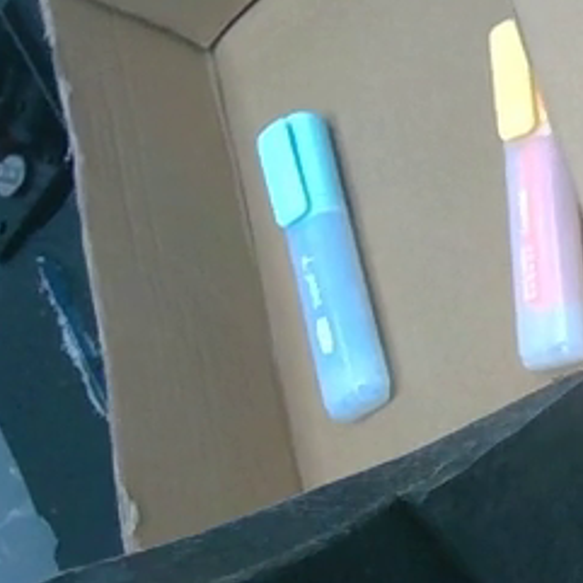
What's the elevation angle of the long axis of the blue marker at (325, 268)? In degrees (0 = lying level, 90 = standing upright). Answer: 4 degrees
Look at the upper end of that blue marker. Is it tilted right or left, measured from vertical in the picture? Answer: Left
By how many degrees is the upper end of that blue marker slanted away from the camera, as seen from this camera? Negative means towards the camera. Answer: 26
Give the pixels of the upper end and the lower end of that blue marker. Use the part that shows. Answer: (283, 113) and (366, 417)
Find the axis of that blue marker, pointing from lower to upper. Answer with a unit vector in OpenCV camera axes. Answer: (-0.20, -0.88, 0.42)
